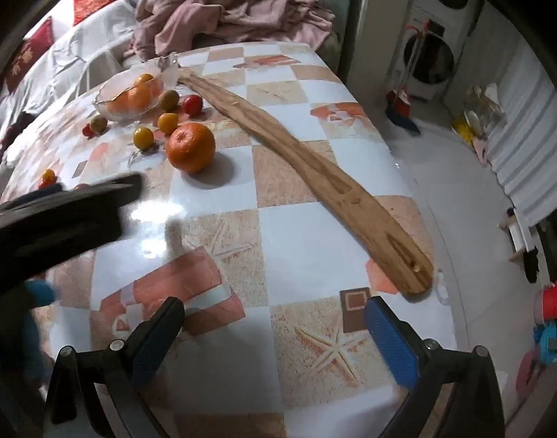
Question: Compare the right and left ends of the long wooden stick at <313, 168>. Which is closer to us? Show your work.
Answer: Ends: left <177, 72>; right <427, 290>
Axis, right to left (right, down, forward): (-0.59, -0.69, 0.42)
Result: Right.

